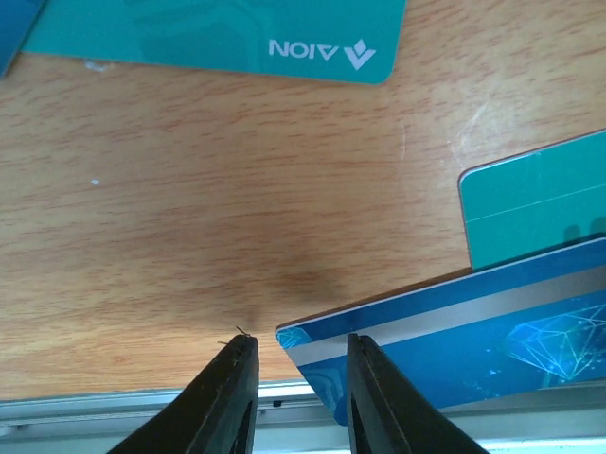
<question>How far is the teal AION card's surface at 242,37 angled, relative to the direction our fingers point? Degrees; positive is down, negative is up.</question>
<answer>5</answer>
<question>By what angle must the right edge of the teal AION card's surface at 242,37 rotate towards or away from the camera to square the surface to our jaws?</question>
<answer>Turn it away from the camera by 2°</answer>
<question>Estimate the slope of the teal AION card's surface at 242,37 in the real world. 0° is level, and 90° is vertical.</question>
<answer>1°</answer>
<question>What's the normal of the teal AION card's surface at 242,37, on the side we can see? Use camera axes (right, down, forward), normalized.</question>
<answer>x=-0.04, y=0.52, z=-0.85</answer>
